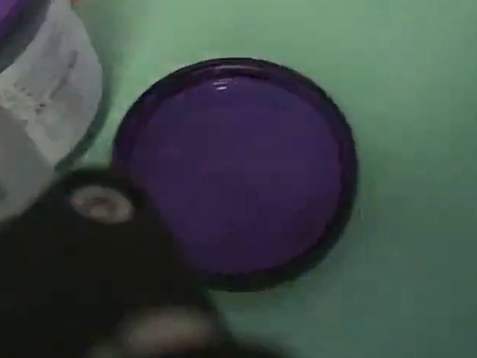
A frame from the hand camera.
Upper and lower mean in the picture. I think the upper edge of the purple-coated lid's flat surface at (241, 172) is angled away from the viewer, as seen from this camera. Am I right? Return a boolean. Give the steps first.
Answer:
Normal (right, down, forward): x=-0.11, y=-0.41, z=-0.90
Result: True
